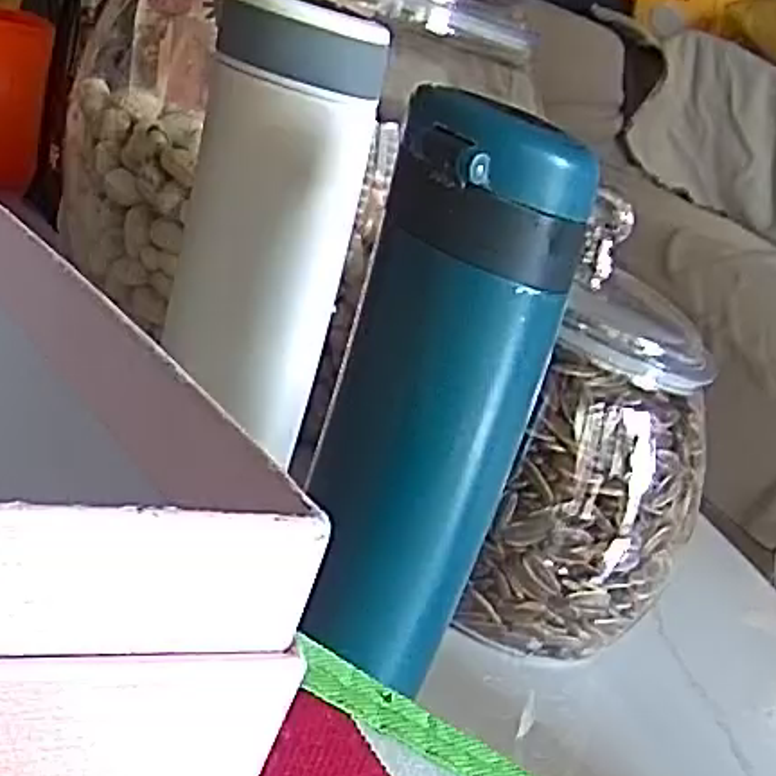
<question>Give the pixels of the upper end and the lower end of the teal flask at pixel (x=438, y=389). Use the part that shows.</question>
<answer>(x=500, y=104) and (x=349, y=668)</answer>
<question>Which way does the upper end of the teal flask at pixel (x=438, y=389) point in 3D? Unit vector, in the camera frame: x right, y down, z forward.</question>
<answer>x=0.29, y=-0.91, z=-0.28</answer>
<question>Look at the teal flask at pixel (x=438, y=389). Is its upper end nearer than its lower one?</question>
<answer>yes</answer>
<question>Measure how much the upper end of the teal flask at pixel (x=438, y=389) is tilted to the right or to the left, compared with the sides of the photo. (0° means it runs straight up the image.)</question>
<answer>15° right</answer>
